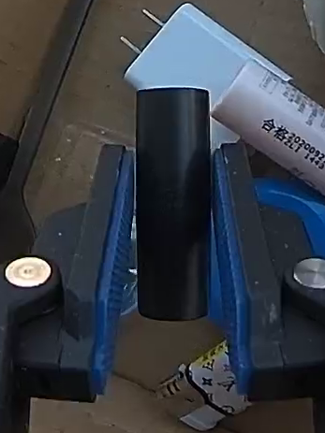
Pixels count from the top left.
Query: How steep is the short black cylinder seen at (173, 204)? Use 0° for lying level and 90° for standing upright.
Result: 16 degrees
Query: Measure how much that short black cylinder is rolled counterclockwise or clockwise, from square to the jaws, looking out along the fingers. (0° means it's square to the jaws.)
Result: 0 degrees
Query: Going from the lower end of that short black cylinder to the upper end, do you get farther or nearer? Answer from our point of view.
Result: nearer
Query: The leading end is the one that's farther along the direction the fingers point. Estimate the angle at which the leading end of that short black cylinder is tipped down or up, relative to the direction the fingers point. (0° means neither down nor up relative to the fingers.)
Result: 67 degrees up
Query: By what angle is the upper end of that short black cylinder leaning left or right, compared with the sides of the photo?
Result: 0 degrees
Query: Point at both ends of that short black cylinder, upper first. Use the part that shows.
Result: (173, 88) and (172, 320)
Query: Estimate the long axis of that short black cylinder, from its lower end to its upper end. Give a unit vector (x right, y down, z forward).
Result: (0.01, -0.98, -0.20)
